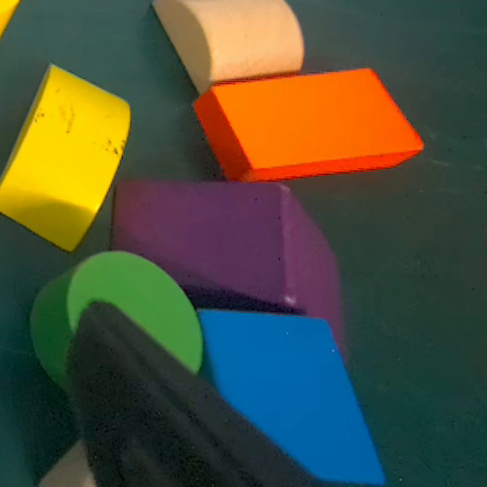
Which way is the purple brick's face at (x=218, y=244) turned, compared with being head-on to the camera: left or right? Left
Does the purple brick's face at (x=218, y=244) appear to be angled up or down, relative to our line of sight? Up
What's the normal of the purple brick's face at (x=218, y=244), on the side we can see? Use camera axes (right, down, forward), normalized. (-0.25, -0.36, -0.90)
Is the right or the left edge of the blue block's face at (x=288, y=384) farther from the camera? Right
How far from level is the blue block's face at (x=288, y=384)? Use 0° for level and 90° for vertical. 2°
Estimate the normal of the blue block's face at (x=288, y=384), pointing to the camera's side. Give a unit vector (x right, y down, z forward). (0.46, -0.25, -0.85)
